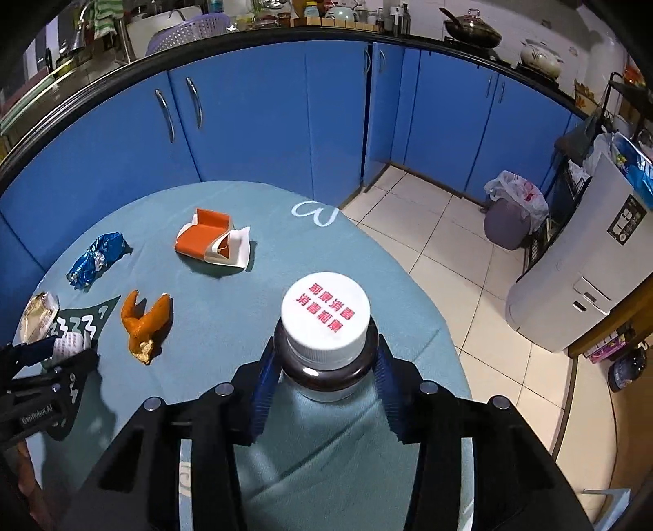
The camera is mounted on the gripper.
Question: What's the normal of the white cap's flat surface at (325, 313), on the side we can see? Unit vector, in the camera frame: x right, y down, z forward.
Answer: [-0.03, -0.60, -0.80]

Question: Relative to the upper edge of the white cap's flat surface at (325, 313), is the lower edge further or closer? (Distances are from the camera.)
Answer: Closer

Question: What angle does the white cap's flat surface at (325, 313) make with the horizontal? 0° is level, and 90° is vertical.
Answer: 2°

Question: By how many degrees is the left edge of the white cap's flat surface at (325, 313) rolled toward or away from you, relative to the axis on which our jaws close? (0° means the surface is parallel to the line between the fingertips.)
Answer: 2° away

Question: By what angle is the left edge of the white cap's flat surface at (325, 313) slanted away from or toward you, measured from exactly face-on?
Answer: 2° away

